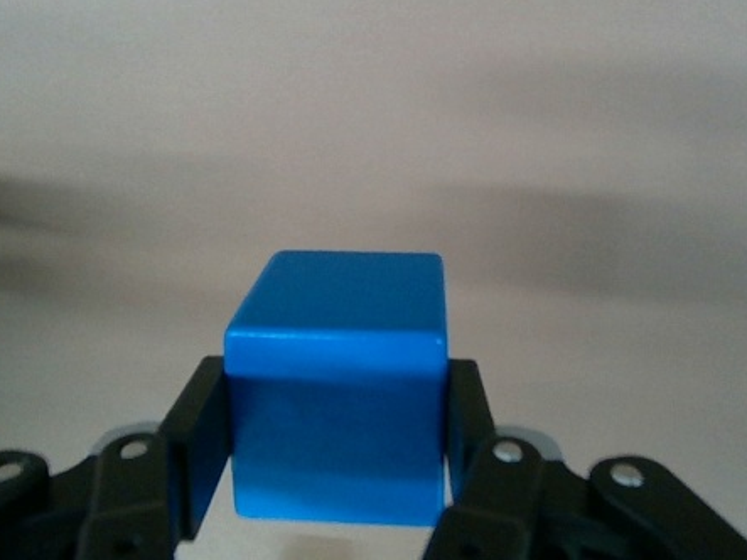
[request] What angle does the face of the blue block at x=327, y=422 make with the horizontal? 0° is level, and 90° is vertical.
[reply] 5 deg
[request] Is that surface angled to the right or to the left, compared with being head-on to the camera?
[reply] to the left
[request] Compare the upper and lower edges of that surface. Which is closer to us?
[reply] the upper edge
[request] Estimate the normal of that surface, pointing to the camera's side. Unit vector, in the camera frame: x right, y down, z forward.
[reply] [-0.08, 0.36, -0.93]
